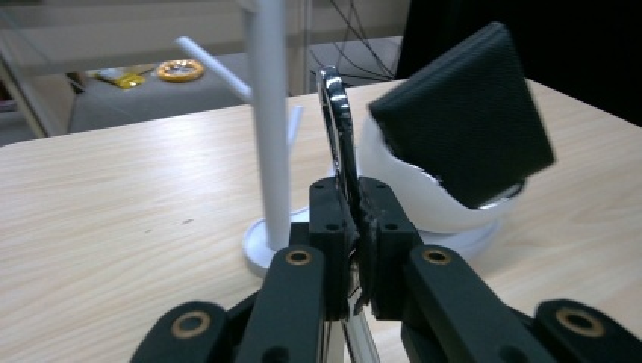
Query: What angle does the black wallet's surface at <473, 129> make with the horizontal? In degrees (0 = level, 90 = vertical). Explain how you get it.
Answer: Normal (right, down, forward): (0.06, 0.38, -0.92)
Up: (0.04, -0.77, -0.64)
Result: 73°
